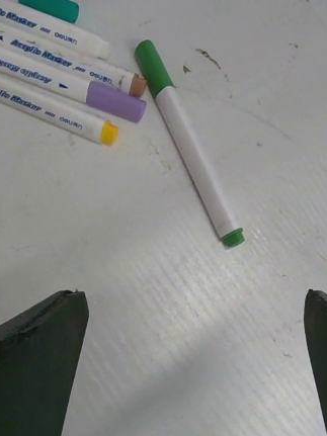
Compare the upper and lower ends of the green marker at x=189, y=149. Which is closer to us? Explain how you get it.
Ends: upper x=140, y=42; lower x=234, y=246
Axis, lower to upper (right, down, forward): x=-0.40, y=-0.90, z=0.18
Result: lower
